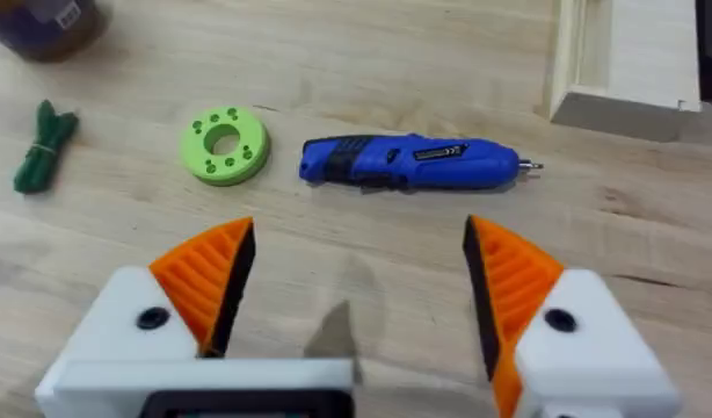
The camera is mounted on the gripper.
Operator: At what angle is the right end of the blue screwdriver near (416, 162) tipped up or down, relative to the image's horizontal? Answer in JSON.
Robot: {"direction": "down", "degrees": 2}
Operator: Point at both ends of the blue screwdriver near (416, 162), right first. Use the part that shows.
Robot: (543, 167) and (299, 158)
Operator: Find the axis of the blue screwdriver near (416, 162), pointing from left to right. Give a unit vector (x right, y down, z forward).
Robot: (0.99, 0.05, -0.12)
